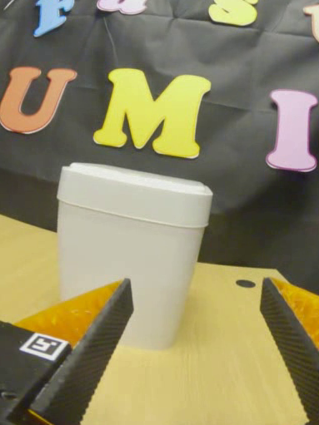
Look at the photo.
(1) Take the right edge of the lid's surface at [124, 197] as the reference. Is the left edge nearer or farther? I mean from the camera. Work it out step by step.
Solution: Normal (right, down, forward): x=-0.13, y=0.22, z=-0.97
Result: Farther.
